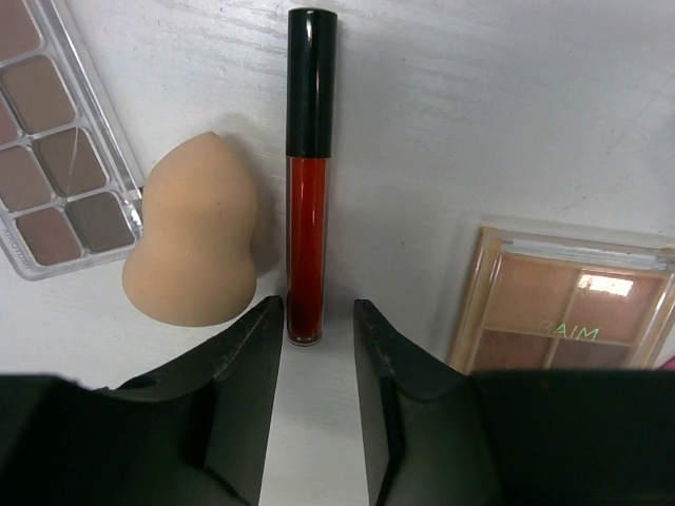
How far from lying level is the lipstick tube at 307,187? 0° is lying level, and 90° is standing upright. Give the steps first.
Ends: upper 313,9; lower 303,345
Axis, lower to upper (right, down, forward): x=0.06, y=-0.90, z=-0.42
Up: x=-0.04, y=0.37, z=-0.93
Result: 3°
